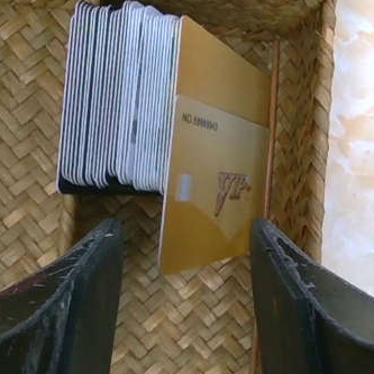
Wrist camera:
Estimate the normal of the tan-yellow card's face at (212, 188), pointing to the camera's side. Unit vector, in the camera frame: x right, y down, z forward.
x=0.87, y=0.09, z=-0.48
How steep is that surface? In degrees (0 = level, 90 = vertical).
52°
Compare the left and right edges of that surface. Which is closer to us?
left
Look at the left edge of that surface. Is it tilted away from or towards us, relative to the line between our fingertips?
towards
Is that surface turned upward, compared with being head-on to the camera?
nope
